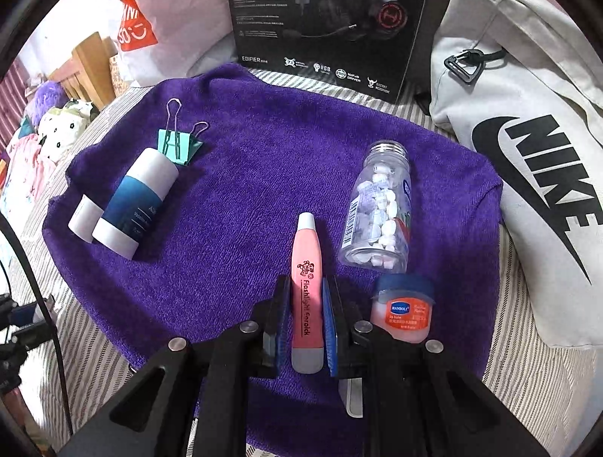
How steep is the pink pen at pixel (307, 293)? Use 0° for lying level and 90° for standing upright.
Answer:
1°.
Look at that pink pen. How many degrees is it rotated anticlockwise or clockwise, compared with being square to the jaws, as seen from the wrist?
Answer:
1° anticlockwise.
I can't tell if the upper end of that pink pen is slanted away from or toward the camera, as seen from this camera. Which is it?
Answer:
Away.
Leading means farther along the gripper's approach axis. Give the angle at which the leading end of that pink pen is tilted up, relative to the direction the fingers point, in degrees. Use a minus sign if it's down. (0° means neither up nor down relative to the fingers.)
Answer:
49
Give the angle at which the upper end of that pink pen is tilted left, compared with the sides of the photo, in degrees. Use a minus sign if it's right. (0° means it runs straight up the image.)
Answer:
1
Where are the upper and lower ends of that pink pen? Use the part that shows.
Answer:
(306, 212) and (308, 373)
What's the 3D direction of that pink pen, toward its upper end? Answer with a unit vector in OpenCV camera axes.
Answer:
(0.00, -0.91, 0.42)
